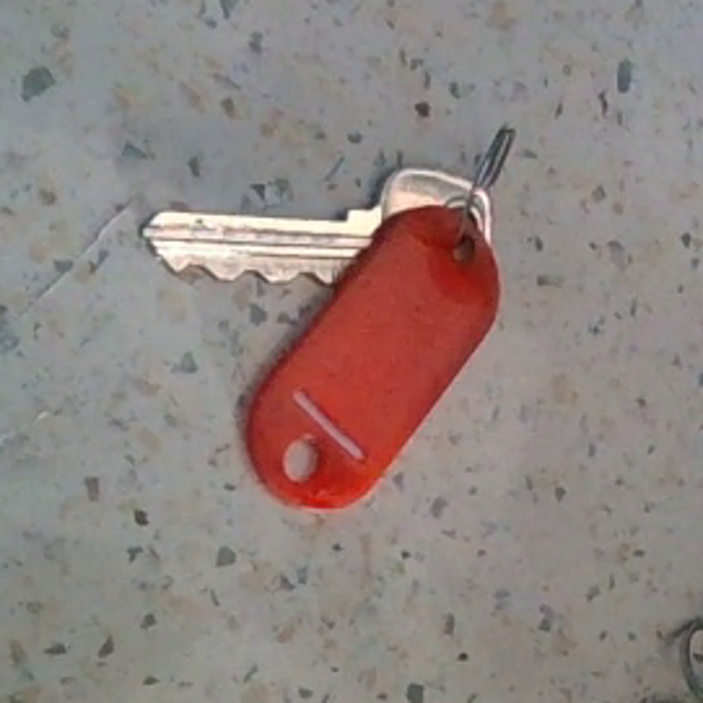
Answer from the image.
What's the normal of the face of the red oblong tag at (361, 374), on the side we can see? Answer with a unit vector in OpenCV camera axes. (0.45, 0.00, -0.89)
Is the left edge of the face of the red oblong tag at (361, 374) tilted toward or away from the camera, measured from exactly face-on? Toward the camera.
